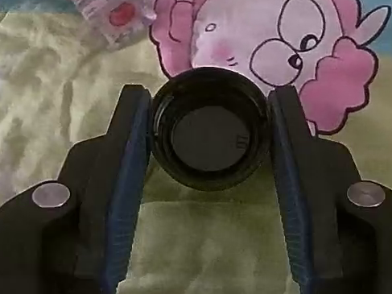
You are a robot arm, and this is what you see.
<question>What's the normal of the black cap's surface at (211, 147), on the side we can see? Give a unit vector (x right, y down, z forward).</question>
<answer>x=-0.17, y=0.07, z=-0.98</answer>
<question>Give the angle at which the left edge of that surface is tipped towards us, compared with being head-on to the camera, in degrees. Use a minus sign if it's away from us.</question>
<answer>-8</answer>
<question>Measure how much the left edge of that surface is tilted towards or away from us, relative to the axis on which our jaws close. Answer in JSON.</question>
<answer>{"direction": "away", "degrees": 8}</answer>
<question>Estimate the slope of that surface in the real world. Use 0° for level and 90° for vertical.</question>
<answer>24°</answer>
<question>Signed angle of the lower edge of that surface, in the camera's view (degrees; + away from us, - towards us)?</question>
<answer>4</answer>
